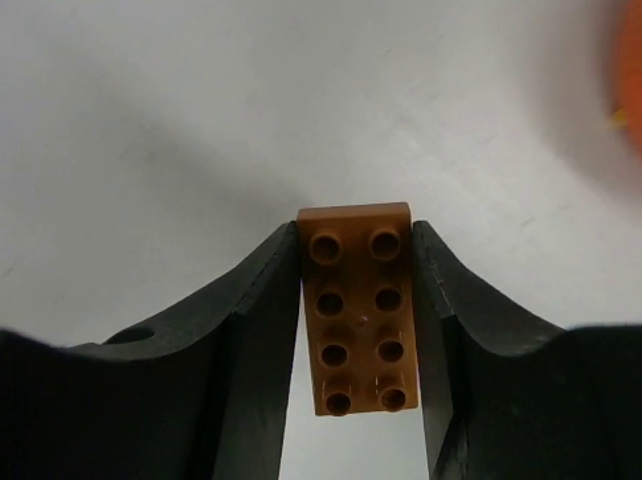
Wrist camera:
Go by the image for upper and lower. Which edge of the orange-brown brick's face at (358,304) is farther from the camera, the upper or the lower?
Lower

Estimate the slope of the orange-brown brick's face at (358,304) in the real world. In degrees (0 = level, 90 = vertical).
14°

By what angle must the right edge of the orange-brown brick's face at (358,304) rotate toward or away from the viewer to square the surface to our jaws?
Turn it 3° toward the viewer

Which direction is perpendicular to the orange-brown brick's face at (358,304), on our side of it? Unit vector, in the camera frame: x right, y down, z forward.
x=-0.05, y=0.35, z=-0.93

